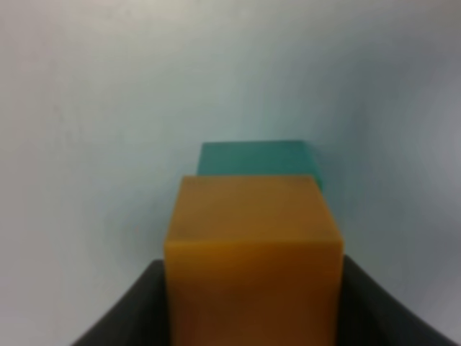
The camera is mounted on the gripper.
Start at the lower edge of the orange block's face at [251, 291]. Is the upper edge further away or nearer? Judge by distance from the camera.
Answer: Nearer
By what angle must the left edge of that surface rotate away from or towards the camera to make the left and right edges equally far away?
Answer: Turn it 5 degrees away from the camera
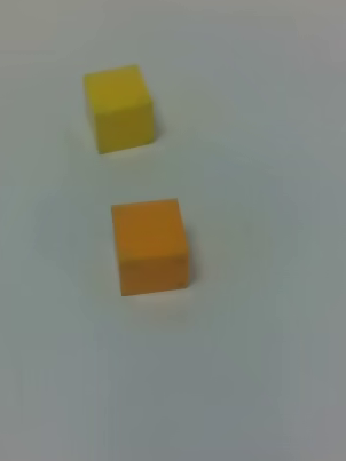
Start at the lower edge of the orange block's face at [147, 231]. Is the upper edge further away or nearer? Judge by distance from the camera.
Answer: Further away
